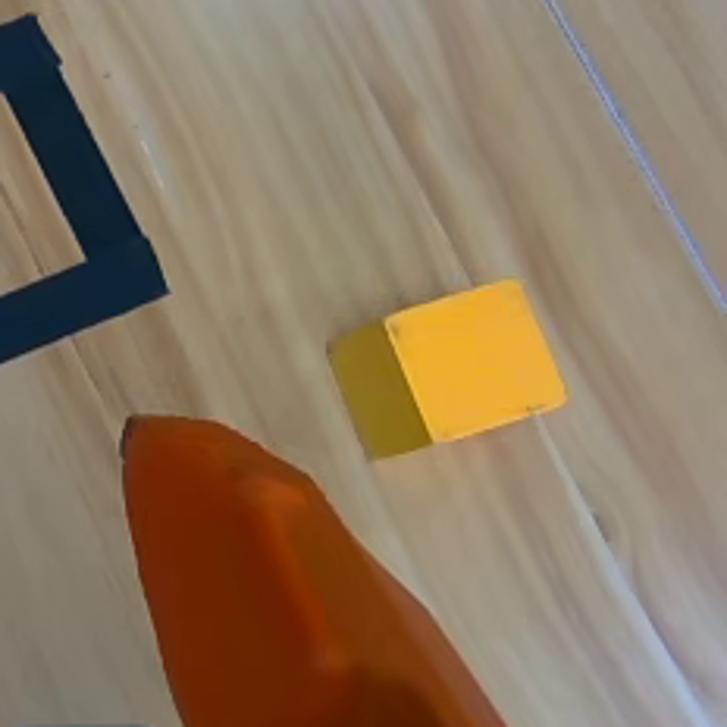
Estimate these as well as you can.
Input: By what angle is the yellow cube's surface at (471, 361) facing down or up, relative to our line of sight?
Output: up by 14°
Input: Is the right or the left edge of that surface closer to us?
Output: the left edge
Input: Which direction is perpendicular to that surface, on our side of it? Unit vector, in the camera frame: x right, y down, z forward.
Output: [0.38, -0.21, -0.90]
